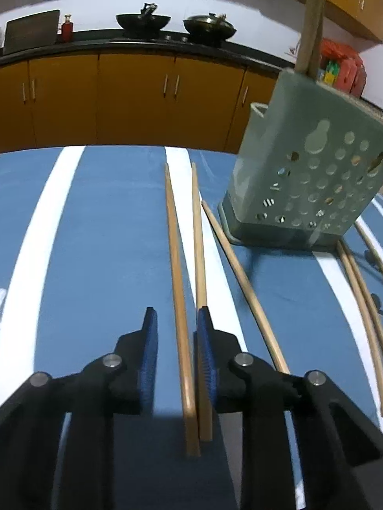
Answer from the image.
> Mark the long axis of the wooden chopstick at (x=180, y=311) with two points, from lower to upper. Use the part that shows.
(x=194, y=456) and (x=166, y=163)
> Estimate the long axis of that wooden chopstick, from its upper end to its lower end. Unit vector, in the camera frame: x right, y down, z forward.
[0.11, 0.77, -0.63]
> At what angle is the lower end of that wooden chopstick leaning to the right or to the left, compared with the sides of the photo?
5 deg to the right
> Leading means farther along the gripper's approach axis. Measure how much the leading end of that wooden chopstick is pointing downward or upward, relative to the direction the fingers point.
35 deg upward
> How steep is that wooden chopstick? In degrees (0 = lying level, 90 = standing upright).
1 deg
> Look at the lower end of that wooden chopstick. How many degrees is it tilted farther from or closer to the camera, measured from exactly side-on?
40 deg closer to the camera
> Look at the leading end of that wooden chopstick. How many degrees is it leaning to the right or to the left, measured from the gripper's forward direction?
5 deg to the left
